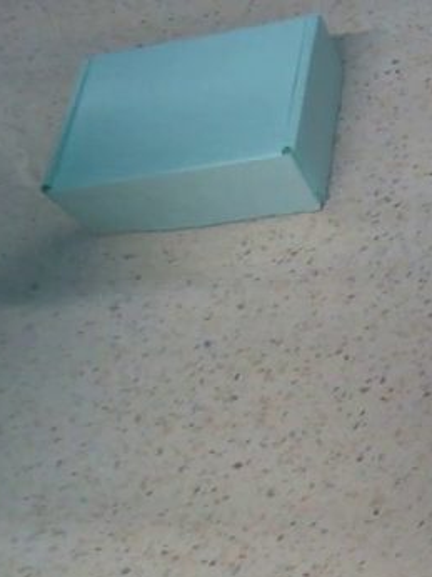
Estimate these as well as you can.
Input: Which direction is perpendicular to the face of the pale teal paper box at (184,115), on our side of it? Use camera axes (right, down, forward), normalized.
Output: x=-0.52, y=-0.50, z=-0.69
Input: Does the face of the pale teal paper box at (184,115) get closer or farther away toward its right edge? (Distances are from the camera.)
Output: Closer.
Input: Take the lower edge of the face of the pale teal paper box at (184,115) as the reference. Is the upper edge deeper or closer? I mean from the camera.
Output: Deeper.
